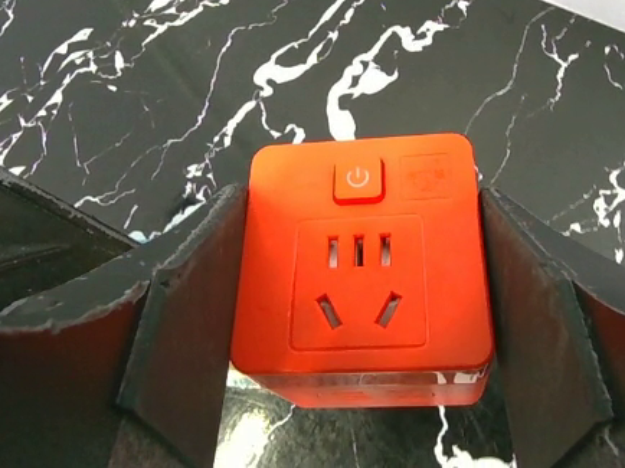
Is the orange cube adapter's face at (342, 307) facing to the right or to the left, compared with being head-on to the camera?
Left.
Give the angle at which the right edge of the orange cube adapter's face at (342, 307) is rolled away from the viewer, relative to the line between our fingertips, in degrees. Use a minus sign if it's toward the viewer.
-5
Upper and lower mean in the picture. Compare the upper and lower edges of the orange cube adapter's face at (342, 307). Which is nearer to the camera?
Lower.
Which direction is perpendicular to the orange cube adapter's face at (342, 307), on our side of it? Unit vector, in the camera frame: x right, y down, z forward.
x=-0.18, y=-0.36, z=-0.91
